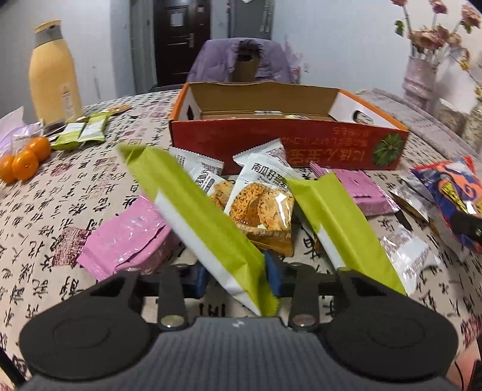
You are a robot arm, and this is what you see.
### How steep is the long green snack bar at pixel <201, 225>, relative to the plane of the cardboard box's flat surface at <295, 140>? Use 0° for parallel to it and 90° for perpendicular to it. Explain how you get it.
Ends: lower <278, 310>; upper <130, 136>
Axis, upper to lower (right, down, forward): (0.65, 0.76, -0.01)
Other normal: (0.14, 0.65, -0.74)
Result: 36 degrees

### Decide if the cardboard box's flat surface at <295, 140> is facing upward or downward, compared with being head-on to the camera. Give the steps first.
Normal (right, down, forward): (0.14, 0.65, -0.74)
Result: down

